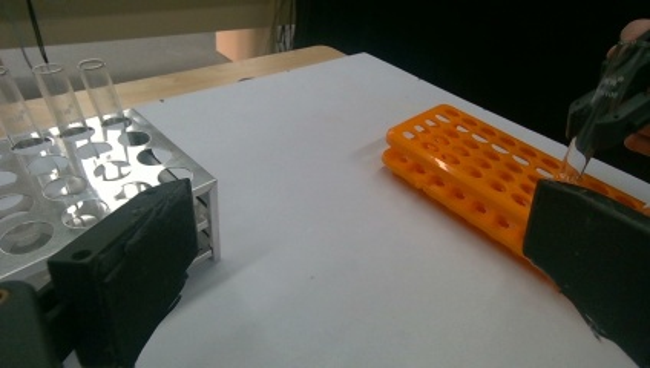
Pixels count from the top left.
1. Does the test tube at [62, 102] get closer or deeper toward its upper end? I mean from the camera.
Closer.
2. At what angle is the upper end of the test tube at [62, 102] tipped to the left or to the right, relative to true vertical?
2° to the left.
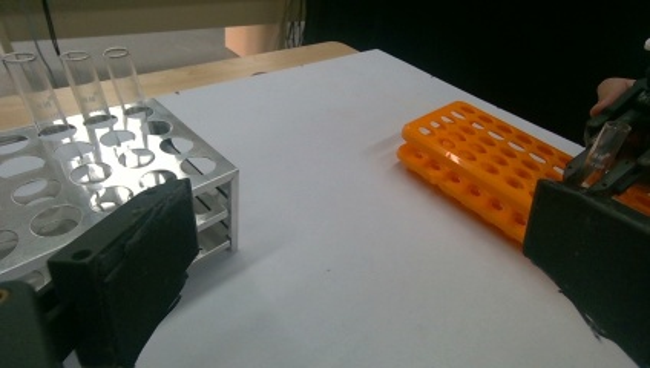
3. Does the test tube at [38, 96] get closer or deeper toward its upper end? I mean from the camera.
Closer.
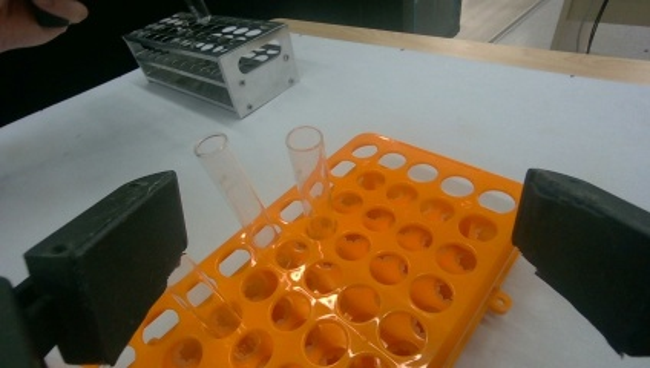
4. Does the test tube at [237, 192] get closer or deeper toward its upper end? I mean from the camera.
Closer.
